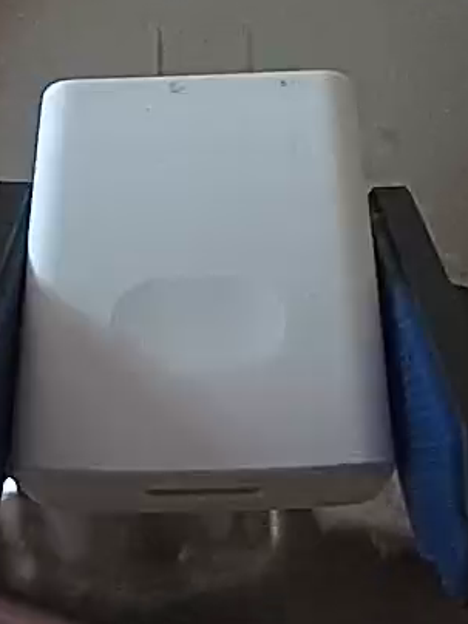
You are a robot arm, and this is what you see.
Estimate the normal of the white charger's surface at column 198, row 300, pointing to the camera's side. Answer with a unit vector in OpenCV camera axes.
(-0.04, -0.40, -0.91)
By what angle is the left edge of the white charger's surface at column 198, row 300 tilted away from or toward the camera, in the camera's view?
4 degrees away
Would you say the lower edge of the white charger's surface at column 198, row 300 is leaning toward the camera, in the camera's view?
Yes
